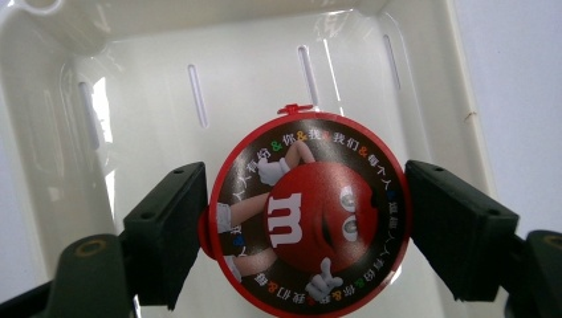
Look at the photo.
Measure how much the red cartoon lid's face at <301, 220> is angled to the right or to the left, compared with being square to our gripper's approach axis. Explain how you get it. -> Normal (right, down, forward): [0.08, 0.00, -1.00]
Fingers: [-0.01, -0.31, 0.95]
Result: 4 deg to the right.
